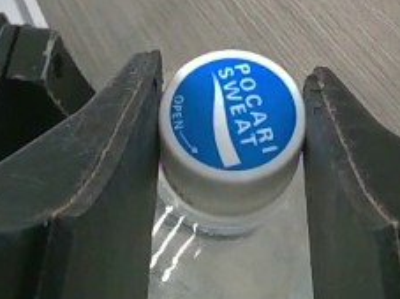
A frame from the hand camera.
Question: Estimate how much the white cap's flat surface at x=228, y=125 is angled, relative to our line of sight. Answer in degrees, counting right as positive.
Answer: 4

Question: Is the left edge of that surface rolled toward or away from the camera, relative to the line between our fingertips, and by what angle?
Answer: toward by 4°

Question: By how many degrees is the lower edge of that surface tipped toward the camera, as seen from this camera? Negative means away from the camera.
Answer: 26

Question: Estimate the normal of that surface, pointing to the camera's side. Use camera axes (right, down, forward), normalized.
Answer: x=0.03, y=-0.41, z=-0.91

